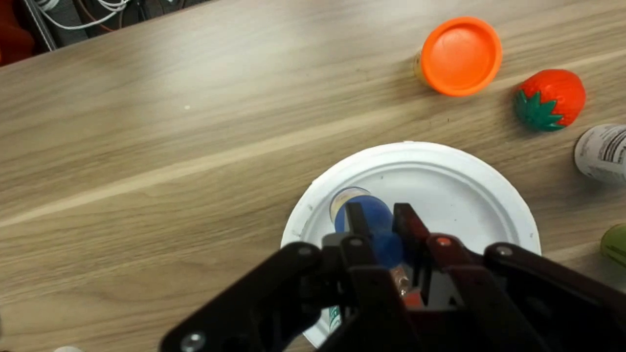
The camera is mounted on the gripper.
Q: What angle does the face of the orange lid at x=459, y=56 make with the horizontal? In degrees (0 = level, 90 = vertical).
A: 3 deg
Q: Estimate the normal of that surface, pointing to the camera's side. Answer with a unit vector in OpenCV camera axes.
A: [-0.01, 0.15, -0.99]
